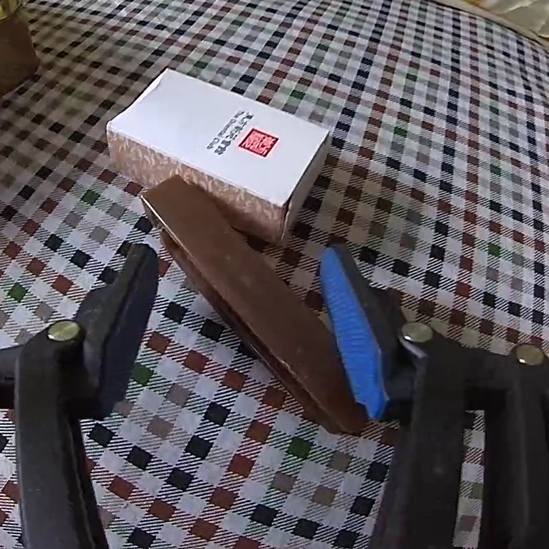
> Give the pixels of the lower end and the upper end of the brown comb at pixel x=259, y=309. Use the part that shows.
x=364, y=429 and x=161, y=181
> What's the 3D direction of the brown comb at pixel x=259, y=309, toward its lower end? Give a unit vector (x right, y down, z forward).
[0.62, 0.74, -0.26]
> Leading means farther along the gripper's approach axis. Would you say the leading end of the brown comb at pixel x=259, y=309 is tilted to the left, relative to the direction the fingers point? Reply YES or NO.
YES
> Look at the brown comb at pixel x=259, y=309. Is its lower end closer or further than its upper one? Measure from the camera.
Closer.
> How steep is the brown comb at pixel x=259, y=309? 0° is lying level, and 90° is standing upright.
1°.
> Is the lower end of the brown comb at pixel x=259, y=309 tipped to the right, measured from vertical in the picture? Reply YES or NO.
YES
